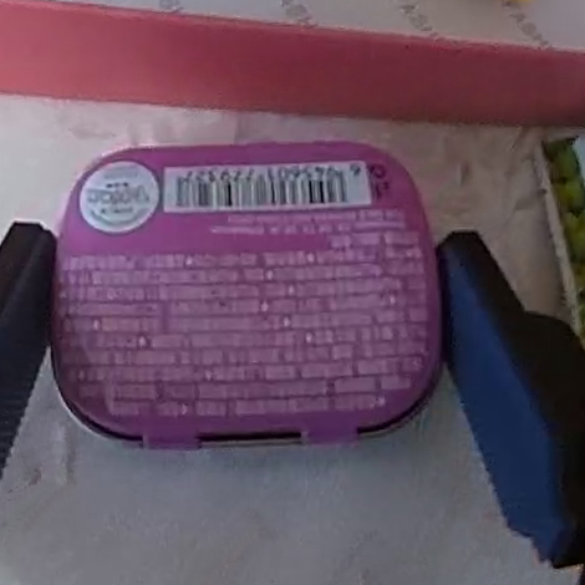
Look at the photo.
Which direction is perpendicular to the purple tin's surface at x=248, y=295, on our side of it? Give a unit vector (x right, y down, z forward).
(0.03, -0.28, -0.96)

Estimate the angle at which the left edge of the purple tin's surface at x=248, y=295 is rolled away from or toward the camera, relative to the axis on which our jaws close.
away by 3 deg

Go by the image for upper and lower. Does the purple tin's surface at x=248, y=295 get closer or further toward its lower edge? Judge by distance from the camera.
closer

